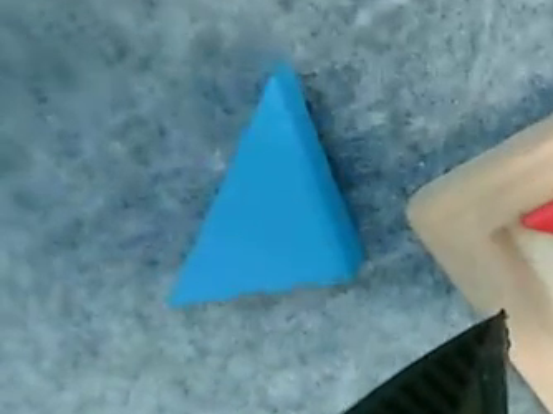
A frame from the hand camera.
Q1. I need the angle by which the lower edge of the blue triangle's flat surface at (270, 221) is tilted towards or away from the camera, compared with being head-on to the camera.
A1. 29 degrees away from the camera.

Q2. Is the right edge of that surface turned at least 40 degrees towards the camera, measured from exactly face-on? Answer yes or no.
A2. No.

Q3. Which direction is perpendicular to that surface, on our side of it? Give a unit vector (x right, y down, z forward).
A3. x=-0.33, y=0.44, z=-0.84

